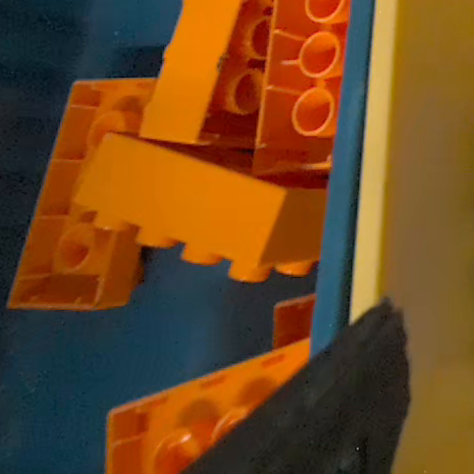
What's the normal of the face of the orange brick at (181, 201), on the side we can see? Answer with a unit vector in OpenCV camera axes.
[-0.69, 0.00, -0.73]

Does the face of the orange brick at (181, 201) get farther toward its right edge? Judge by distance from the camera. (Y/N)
N

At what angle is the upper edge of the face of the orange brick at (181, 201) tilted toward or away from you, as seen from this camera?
Away by 4°

